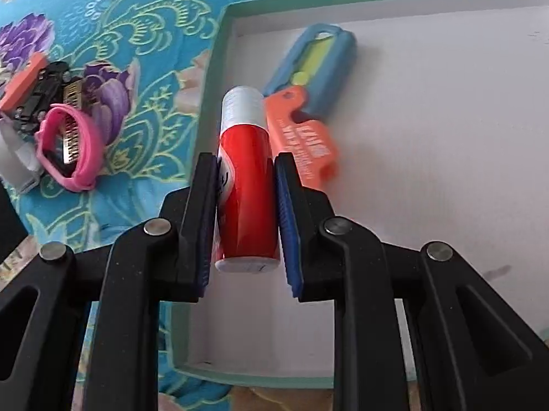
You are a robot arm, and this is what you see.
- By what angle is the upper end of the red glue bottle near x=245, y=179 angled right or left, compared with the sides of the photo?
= 3° left.
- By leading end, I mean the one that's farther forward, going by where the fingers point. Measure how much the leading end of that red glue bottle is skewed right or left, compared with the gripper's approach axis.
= 2° left.
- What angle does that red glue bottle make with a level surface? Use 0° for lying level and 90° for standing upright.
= 8°.
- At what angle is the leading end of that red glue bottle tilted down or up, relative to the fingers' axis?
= 26° up.
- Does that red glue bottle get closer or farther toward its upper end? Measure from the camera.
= Farther.
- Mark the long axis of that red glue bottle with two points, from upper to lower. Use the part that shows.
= x=241, y=86 and x=250, y=272
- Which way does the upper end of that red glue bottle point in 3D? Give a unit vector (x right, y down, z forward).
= x=-0.09, y=-0.89, z=0.44
